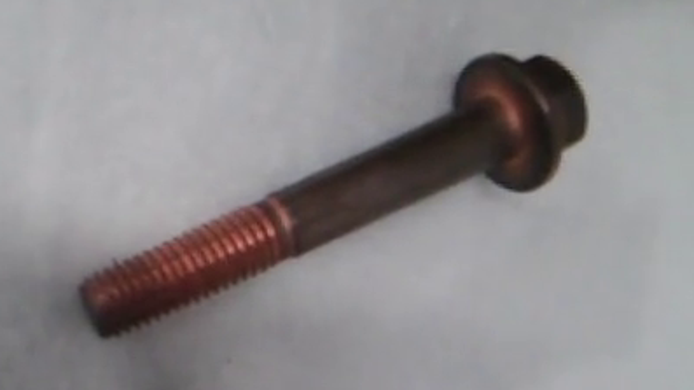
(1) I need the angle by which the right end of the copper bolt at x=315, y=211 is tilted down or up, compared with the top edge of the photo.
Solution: 24 degrees up
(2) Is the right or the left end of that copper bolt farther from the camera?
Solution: right
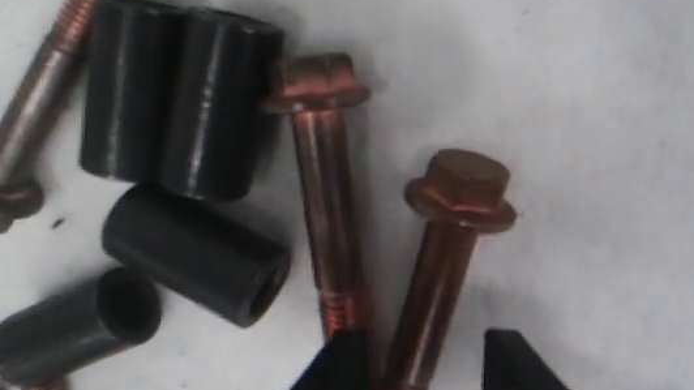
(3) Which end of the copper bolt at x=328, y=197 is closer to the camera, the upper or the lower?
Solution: upper
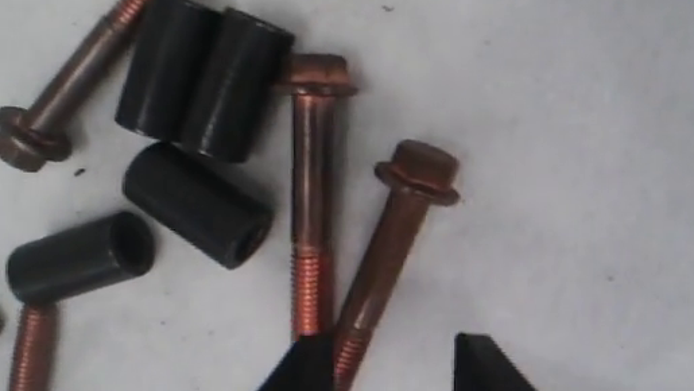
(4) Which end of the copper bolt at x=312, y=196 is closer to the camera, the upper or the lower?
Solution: upper
